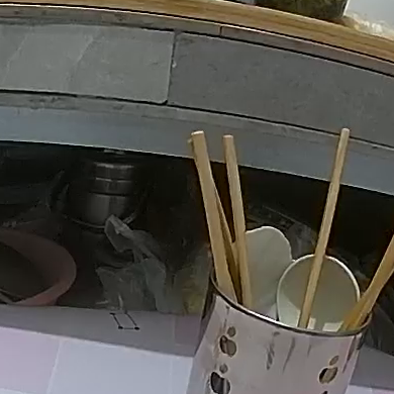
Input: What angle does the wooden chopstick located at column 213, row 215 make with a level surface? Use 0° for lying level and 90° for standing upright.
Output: 69°.
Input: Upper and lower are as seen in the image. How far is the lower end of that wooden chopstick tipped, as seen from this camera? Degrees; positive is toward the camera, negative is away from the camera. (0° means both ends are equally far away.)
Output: -10
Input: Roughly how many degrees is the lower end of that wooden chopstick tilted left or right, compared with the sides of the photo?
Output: 11° right.
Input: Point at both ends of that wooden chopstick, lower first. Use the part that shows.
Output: column 228, row 301 and column 196, row 131
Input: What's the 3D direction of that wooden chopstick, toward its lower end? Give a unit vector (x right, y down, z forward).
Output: (0.18, 0.97, 0.13)
